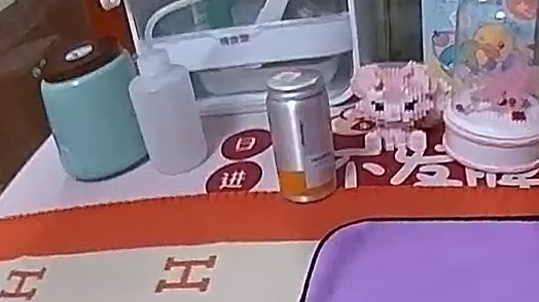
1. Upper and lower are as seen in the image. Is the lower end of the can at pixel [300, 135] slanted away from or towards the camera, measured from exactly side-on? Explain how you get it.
Ends: lower [308, 201]; upper [293, 68]
Axis, upper to lower (right, down, forward): x=0.14, y=0.91, z=0.39
Result: Away
